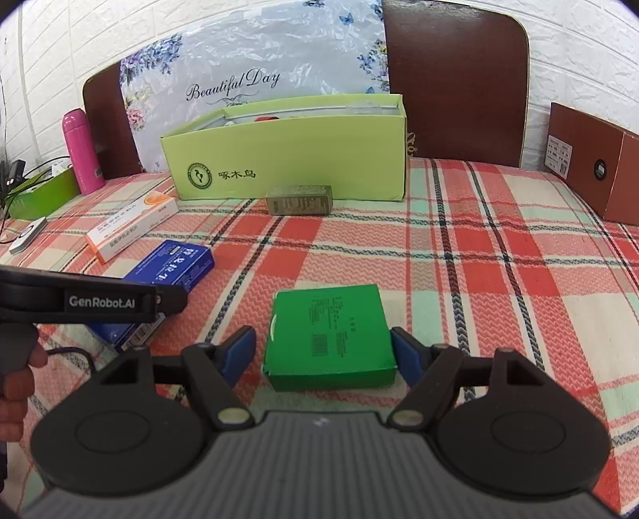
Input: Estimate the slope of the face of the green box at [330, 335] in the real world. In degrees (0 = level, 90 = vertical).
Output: 2°
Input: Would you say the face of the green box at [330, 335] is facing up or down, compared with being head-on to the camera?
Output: Up
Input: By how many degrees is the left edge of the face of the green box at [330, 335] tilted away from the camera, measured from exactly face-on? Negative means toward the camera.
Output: 5
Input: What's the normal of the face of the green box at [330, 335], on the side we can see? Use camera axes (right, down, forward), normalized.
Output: x=-0.10, y=-0.78, z=-0.61
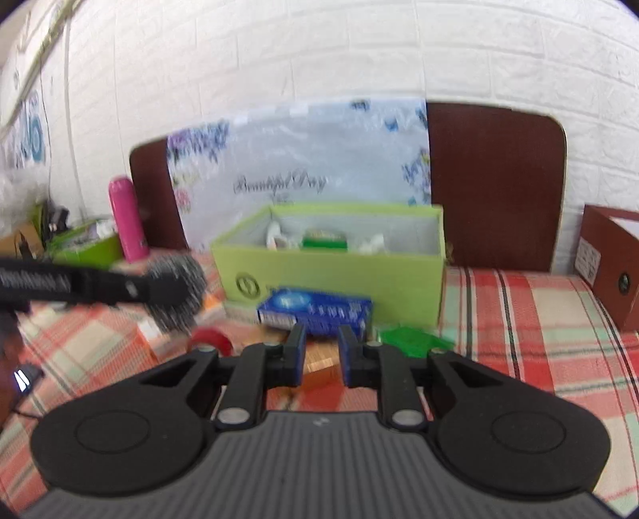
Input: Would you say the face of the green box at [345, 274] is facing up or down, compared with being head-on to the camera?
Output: Down
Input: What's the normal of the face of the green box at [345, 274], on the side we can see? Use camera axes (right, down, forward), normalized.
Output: x=-0.36, y=0.46, z=-0.81
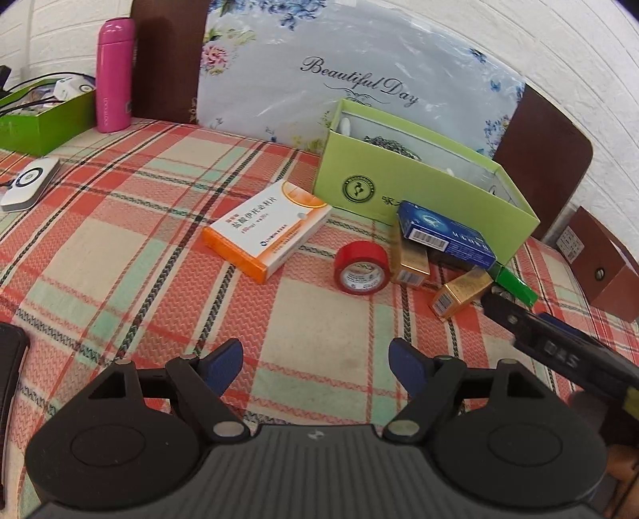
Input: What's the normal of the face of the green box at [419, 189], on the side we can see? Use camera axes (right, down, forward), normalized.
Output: x=-0.15, y=0.68, z=-0.71
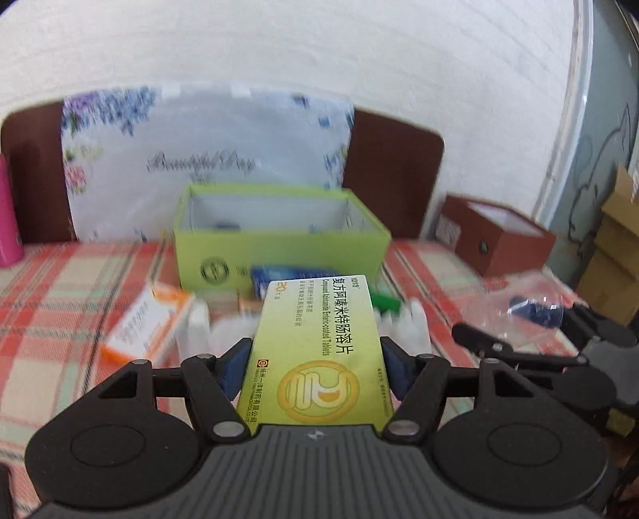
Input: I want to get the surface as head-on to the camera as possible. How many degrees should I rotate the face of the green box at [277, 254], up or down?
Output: Turn it up by 33°
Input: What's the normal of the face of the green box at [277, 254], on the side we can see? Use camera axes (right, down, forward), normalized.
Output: x=0.27, y=0.55, z=-0.79
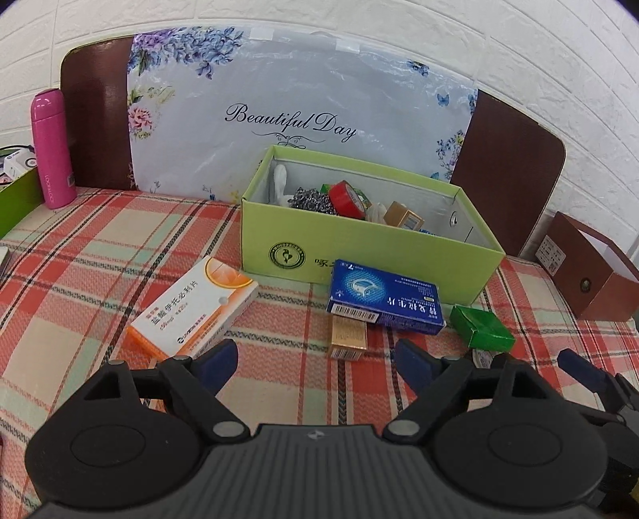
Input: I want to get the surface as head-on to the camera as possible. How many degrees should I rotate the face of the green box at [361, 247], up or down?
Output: Turn it up by 38°
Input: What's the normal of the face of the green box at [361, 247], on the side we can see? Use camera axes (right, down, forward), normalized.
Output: x=-0.05, y=0.65, z=-0.76
